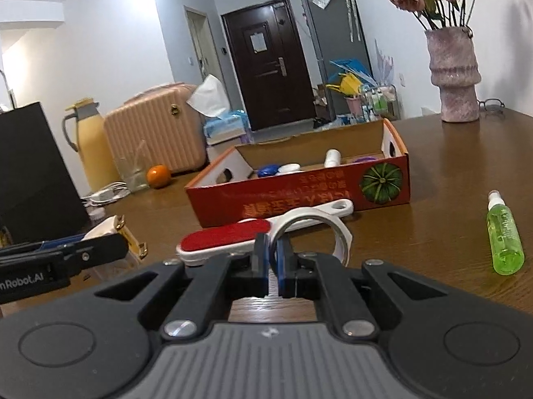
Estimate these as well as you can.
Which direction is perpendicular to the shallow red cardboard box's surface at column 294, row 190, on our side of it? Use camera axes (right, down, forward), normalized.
[-0.23, 0.48, -0.85]
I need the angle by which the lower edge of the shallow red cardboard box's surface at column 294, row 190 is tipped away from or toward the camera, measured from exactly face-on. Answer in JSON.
{"direction": "away", "degrees": 27}
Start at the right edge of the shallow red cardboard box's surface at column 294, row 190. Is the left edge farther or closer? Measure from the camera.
Farther
